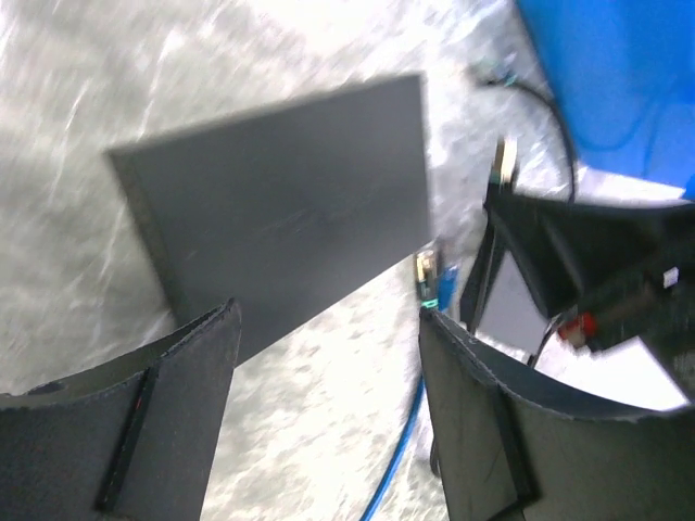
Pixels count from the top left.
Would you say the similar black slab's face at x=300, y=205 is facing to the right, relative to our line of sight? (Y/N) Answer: Y
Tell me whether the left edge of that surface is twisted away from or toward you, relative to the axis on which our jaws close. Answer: toward
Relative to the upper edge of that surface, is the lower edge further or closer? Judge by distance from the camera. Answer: further
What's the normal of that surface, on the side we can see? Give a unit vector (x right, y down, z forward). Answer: x=0.68, y=0.25, z=-0.69
